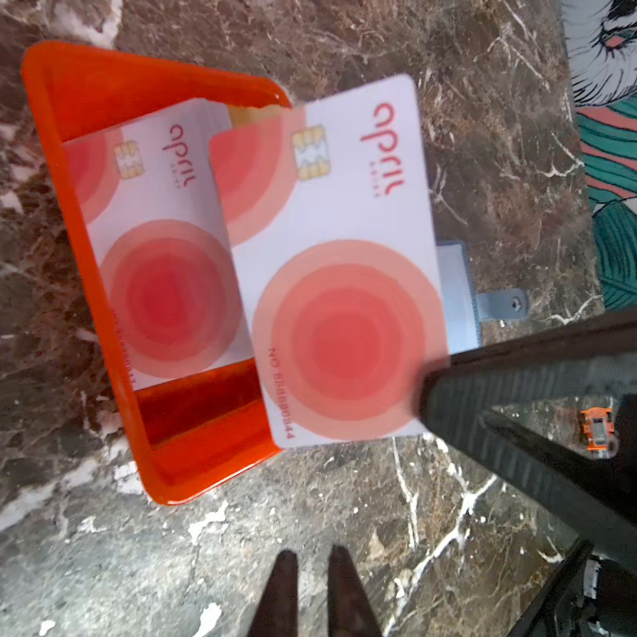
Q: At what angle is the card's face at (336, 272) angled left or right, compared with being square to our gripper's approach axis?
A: left by 14°
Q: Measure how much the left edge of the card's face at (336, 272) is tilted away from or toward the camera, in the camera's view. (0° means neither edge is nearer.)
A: away from the camera by 9°
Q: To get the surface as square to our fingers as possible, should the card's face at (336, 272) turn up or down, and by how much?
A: turn it down by 14°
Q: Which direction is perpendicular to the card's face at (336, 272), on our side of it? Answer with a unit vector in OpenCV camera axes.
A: x=-0.19, y=0.17, z=-0.97
